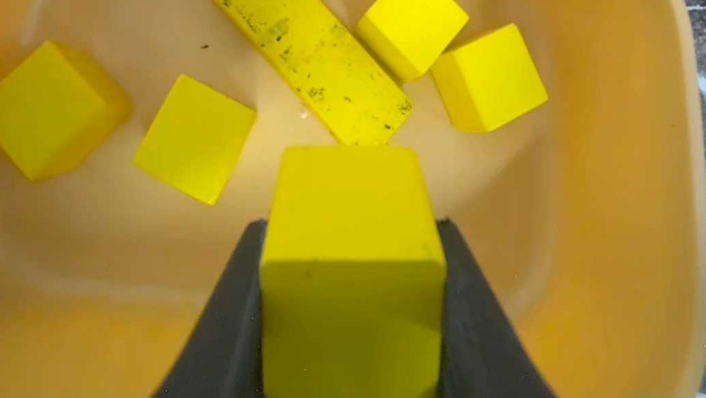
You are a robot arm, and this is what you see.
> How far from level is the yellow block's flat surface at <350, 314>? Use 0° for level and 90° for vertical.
24°
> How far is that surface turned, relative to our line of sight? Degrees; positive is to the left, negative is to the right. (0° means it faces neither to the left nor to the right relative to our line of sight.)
-4
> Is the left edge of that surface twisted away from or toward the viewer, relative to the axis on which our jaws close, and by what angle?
Toward by 3°
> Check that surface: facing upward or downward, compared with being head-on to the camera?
Down
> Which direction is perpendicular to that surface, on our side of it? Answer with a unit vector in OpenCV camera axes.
[0.05, 0.54, -0.84]
